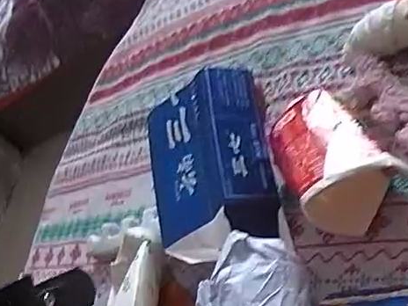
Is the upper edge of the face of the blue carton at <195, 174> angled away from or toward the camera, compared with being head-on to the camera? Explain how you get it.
Normal (right, down, forward): (-0.71, -0.33, -0.62)
Result: Away from the camera
